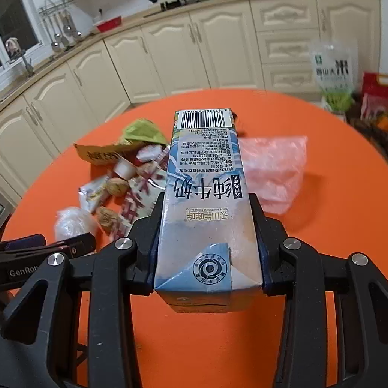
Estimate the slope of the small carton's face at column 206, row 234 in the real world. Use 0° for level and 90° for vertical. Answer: 13 degrees
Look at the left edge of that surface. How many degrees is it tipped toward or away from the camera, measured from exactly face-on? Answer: 1 degree away
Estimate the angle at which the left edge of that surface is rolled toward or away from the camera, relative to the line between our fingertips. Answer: 1 degree away
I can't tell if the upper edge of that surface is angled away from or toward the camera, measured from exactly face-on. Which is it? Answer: away
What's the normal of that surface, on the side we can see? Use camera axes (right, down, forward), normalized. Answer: (-0.05, -0.62, -0.78)
